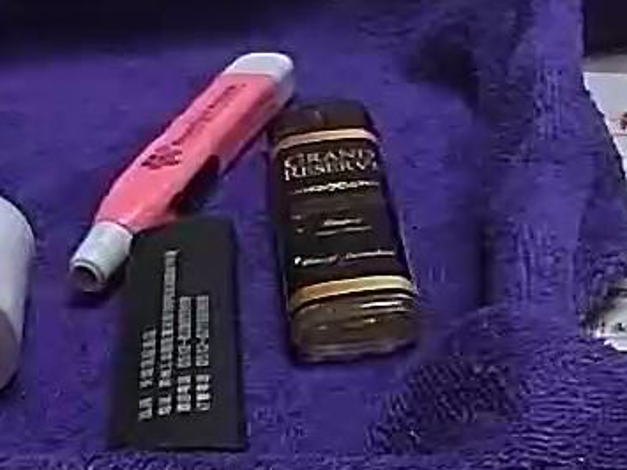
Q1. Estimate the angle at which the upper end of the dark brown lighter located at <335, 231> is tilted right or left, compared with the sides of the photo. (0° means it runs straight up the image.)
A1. Left by 8°

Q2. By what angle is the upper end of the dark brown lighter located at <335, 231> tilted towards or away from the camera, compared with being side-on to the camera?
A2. Away by 57°

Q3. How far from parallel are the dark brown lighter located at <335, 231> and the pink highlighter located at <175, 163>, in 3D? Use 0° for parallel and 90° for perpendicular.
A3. 28°

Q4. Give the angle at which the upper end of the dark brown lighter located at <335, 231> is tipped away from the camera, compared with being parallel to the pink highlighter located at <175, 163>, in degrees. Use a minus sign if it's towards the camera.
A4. 8

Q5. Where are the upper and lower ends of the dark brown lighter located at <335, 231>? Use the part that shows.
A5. <318, 104> and <354, 359>

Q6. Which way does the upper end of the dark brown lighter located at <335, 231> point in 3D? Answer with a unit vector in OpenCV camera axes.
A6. x=-0.07, y=-0.56, z=0.82

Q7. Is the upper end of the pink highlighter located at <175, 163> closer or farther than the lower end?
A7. Farther

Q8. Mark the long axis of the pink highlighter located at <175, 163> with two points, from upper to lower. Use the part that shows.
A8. <286, 55> and <68, 277>

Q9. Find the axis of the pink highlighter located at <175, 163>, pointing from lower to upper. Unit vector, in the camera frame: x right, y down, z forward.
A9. x=0.41, y=-0.55, z=0.73

